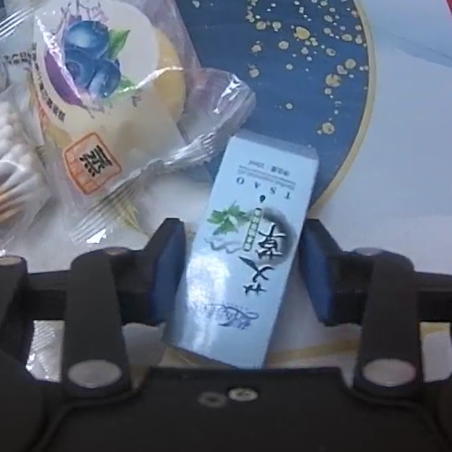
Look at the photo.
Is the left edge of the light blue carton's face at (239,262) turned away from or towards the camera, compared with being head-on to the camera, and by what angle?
3° towards
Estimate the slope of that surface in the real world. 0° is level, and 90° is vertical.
2°
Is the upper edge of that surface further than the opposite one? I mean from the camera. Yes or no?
Yes
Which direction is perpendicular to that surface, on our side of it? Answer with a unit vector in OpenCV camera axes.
[0.03, -0.27, -0.96]
